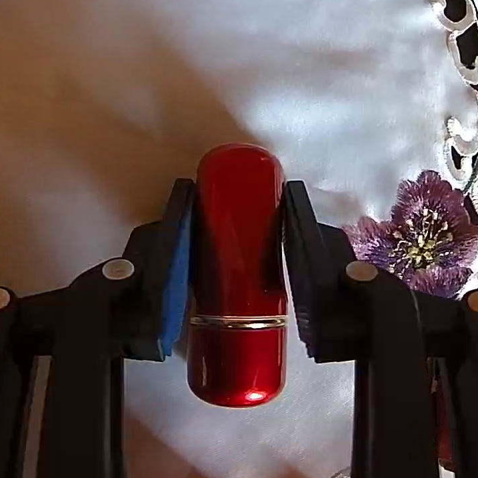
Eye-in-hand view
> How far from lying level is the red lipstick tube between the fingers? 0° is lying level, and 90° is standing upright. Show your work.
Ends: upper (237, 144); lower (237, 406)
Axis, lower to upper (right, down, forward): [0.00, -1.00, 0.10]
Up: [0.17, -0.06, -0.98]
Result: 2 deg
